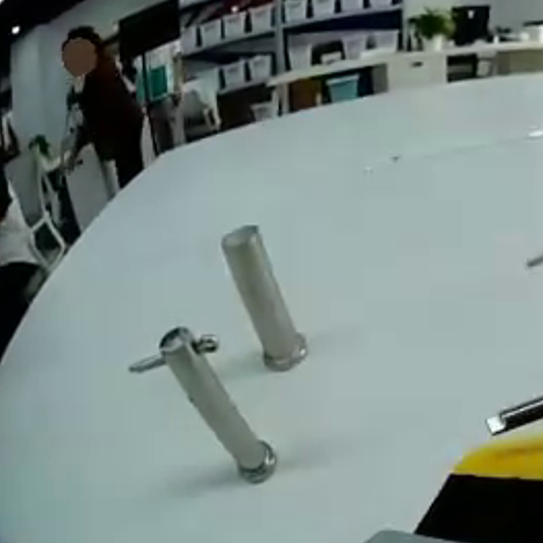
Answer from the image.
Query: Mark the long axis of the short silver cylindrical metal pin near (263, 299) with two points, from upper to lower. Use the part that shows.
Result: (237, 230) and (294, 366)
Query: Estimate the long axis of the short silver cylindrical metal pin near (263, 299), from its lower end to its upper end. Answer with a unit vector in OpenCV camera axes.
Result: [-0.34, -0.85, -0.40]
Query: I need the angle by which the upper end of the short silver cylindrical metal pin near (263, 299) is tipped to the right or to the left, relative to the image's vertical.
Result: 22 deg left
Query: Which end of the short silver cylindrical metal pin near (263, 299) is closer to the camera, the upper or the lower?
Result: upper
